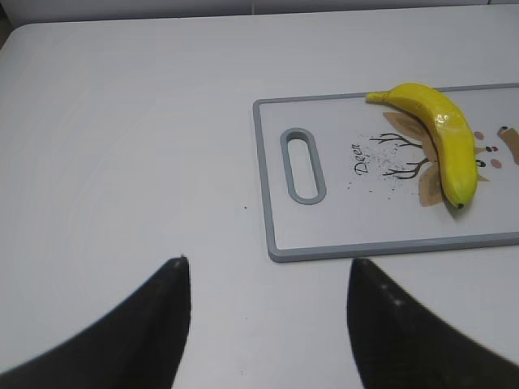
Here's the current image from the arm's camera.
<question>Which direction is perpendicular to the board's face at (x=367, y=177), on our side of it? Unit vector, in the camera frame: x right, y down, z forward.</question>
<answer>[-0.02, -0.60, -0.80]</answer>
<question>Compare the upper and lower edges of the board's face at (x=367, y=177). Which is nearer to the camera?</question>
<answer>the lower edge</answer>
